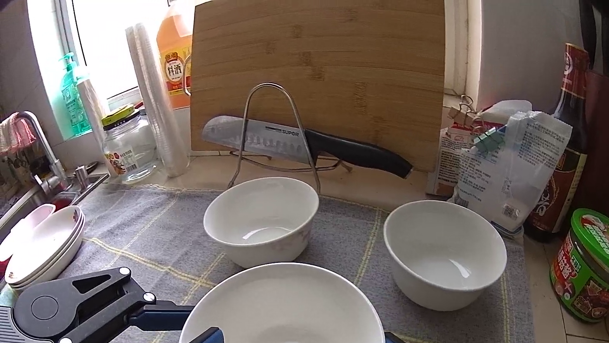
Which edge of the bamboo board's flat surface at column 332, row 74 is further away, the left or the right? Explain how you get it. Normal (right, down, forward): [-0.37, 0.14, -0.92]
Result: Left.
